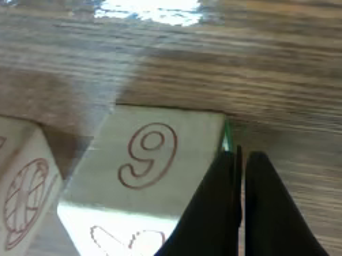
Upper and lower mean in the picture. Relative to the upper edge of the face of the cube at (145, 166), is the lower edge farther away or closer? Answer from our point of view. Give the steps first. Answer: Normal (right, down, forward): x=-0.20, y=-0.63, z=-0.75
Result: Closer.
